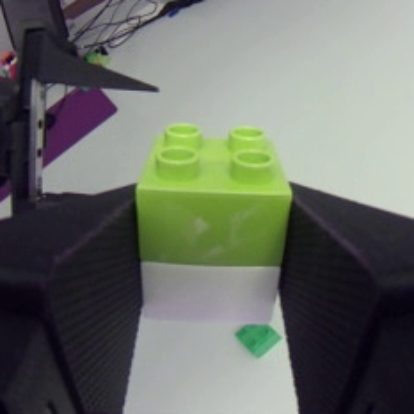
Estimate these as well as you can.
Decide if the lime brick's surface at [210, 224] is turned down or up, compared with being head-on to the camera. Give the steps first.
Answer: Normal (right, down, forward): x=-0.02, y=0.48, z=-0.88
Result: down
